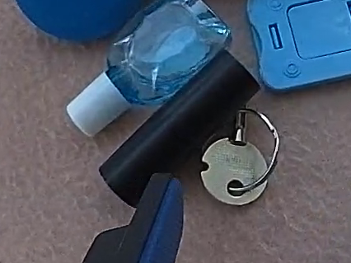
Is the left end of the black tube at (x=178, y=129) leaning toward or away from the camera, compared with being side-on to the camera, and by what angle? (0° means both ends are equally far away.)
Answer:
0°.
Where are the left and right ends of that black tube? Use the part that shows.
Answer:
(x=110, y=189) and (x=247, y=69)
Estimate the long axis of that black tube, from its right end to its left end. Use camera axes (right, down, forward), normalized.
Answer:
(-0.75, 0.66, 0.00)
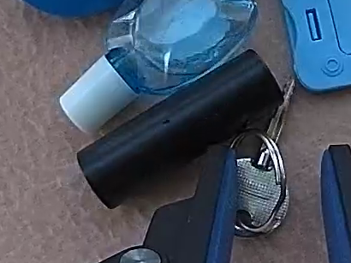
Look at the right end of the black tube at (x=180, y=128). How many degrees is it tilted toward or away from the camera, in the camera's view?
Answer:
Toward the camera by 4°.
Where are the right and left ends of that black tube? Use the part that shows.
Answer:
(x=272, y=73) and (x=87, y=181)
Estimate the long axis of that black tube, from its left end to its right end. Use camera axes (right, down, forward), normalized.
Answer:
(0.86, -0.51, -0.08)
